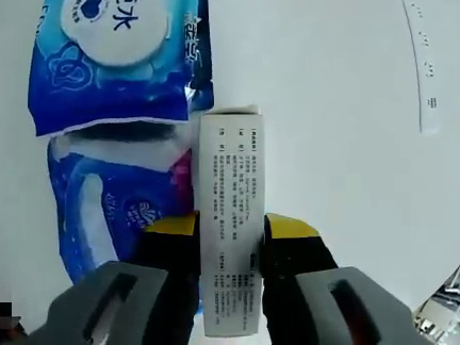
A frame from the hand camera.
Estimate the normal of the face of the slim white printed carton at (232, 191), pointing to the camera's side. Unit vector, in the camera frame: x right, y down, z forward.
x=0.06, y=-0.02, z=-1.00
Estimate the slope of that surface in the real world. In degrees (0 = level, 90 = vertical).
16 degrees
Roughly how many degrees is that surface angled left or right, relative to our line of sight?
4 degrees right
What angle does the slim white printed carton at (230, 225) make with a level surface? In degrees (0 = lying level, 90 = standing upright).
13 degrees
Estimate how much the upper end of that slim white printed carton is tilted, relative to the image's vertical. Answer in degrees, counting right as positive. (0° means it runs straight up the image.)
0
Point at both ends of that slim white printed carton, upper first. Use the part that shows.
(231, 108) and (229, 337)
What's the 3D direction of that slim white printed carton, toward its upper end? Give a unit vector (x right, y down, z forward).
x=0.01, y=-1.00, z=-0.01
